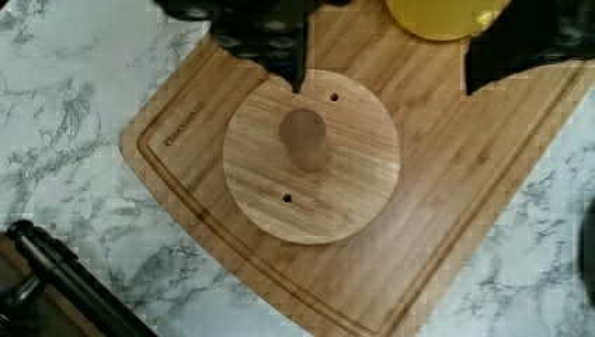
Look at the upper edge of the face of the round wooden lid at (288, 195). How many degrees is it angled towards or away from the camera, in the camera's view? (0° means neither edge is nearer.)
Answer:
Away by 7 deg.
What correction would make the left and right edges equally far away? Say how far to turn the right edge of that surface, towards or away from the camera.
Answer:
Turn it away from the camera by 7 deg.
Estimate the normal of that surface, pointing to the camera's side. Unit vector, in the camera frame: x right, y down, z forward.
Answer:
[-0.09, -0.19, -0.98]
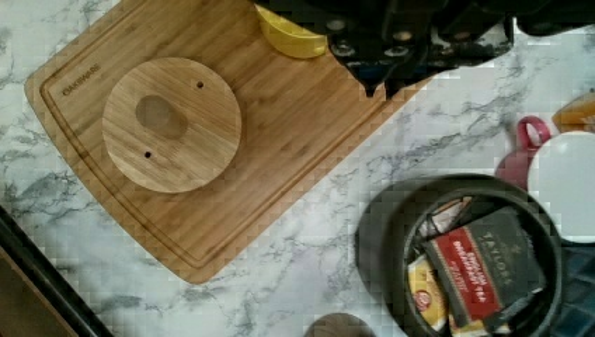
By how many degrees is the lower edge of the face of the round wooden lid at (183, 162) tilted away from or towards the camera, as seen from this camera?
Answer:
Towards by 5 deg.
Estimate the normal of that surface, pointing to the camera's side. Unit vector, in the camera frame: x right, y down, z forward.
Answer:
[0.04, -0.07, -1.00]
